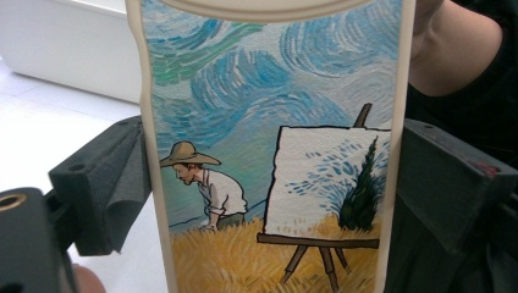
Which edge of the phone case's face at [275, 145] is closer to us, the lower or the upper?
the upper edge
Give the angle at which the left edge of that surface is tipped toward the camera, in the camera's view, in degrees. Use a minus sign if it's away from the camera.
6
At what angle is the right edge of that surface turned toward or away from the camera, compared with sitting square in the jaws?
away from the camera by 3 deg
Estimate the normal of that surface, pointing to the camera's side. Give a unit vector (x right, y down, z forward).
(0.05, 0.24, -0.97)
